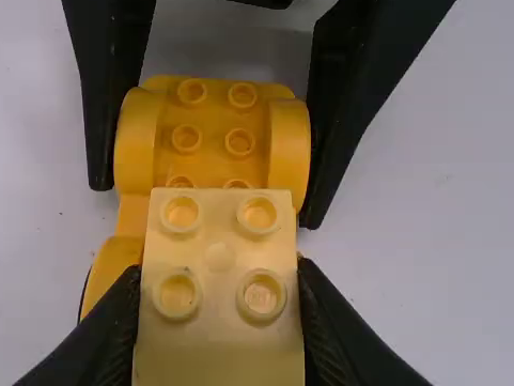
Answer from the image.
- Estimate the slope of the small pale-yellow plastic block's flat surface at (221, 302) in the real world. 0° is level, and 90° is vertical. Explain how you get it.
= Normal (right, down, forward): (0.08, -0.31, -0.95)
Up: (0.12, -0.29, -0.95)
Result: 3 degrees
